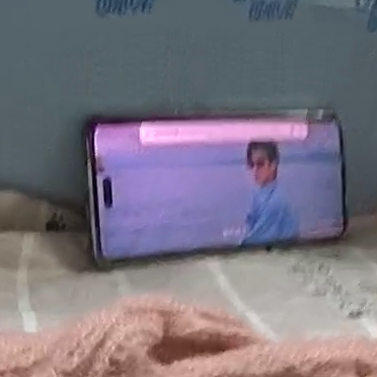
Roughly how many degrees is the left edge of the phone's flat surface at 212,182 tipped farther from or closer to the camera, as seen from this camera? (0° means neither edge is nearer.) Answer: 31° closer to the camera
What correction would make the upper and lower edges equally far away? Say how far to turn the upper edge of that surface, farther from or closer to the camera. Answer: turn it 4° closer to the camera
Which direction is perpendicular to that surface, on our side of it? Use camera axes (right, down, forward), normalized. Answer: [0.49, -0.05, -0.87]
